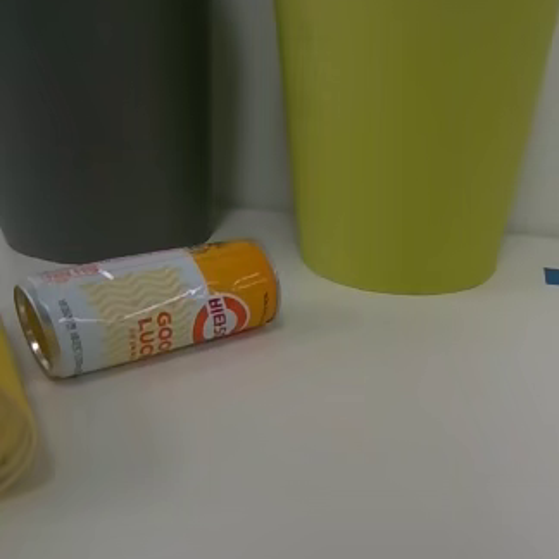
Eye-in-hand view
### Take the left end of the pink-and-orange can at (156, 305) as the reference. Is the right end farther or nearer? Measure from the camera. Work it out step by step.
Ends: right (277, 277); left (24, 337)
Axis, left to right (right, down, forward): [0.86, -0.22, 0.47]
Result: Farther

